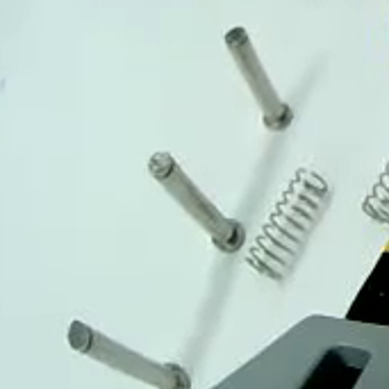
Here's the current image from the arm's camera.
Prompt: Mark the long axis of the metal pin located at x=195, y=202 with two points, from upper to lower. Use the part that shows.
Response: x=153, y=155 and x=240, y=246

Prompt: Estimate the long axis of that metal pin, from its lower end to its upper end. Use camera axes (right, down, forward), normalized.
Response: x=-0.50, y=-0.51, z=-0.70

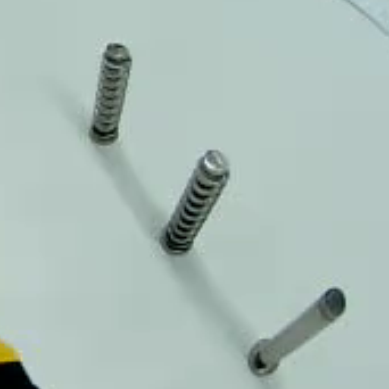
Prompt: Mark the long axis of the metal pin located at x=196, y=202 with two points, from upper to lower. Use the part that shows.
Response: x=221, y=153 and x=169, y=250

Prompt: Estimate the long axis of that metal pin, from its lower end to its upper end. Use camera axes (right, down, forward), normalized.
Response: x=0.32, y=-0.60, z=-0.73

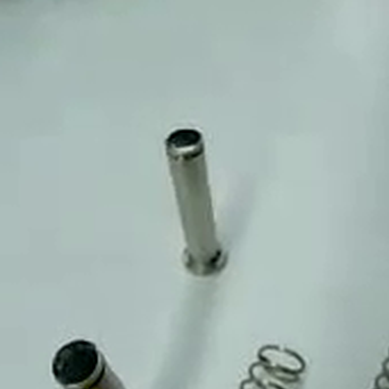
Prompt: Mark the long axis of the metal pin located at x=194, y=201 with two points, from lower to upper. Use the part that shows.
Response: x=207, y=274 and x=181, y=128

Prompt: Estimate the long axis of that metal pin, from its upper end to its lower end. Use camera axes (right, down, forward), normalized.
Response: x=0.12, y=0.70, z=0.70

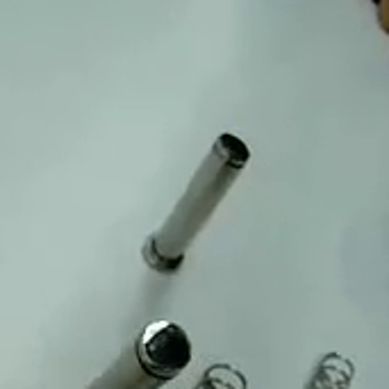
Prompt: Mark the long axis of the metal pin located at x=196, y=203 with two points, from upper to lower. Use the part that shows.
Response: x=238, y=138 and x=151, y=267

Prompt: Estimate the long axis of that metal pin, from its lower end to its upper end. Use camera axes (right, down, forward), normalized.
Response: x=0.45, y=-0.63, z=-0.64

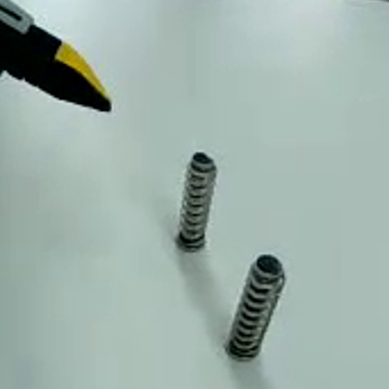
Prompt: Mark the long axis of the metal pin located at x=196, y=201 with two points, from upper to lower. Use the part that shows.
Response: x=205, y=153 and x=188, y=249

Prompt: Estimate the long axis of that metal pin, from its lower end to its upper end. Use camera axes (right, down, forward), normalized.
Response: x=0.13, y=-0.79, z=-0.60

